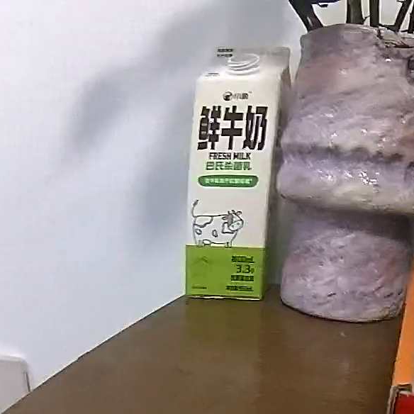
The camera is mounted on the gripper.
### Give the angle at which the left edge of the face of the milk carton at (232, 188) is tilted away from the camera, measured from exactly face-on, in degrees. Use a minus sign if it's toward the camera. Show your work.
Normal (right, down, forward): (-0.29, 0.10, -0.95)
Result: 14

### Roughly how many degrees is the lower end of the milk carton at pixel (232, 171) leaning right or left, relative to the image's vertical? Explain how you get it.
Ends: lower (229, 299); upper (244, 46)
Result: left by 3 degrees

